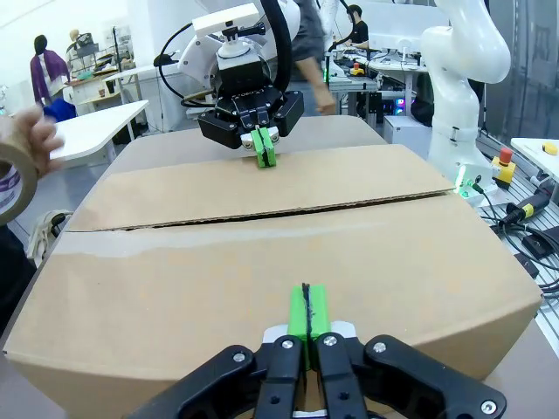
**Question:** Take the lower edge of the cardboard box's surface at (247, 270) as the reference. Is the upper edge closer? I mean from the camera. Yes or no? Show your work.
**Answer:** Normal (right, down, forward): [-0.06, -0.84, -0.55]
Result: no

